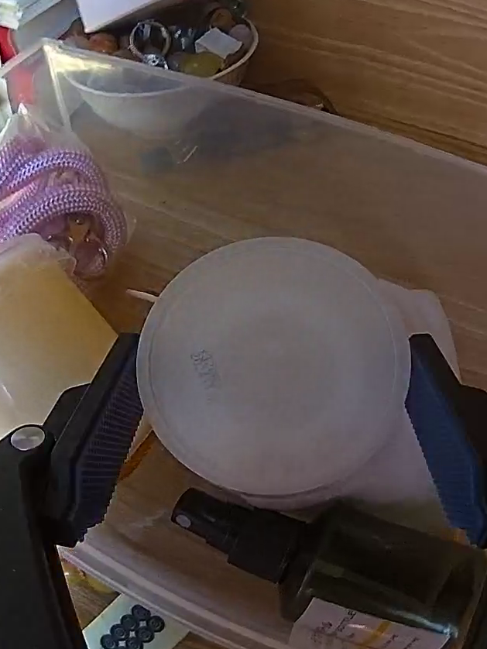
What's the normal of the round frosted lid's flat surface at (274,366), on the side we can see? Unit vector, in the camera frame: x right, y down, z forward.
(-0.41, -0.37, -0.83)

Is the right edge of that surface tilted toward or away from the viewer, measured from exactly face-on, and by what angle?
toward the viewer by 22°

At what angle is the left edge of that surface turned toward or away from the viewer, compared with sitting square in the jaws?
away from the viewer by 21°

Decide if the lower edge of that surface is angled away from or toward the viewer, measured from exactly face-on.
toward the viewer

